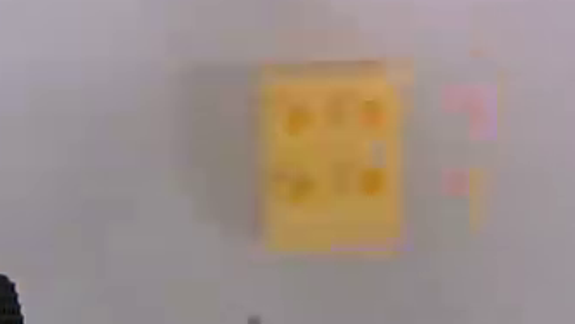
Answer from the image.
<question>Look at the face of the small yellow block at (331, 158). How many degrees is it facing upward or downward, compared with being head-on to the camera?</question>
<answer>15° downward.</answer>
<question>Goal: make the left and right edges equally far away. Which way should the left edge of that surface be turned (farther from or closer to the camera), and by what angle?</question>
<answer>Turn it 7° farther from the camera.</answer>
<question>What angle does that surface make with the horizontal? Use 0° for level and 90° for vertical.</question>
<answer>0°.</answer>
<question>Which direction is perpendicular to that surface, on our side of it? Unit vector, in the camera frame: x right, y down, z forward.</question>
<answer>x=0.06, y=0.26, z=-0.96</answer>
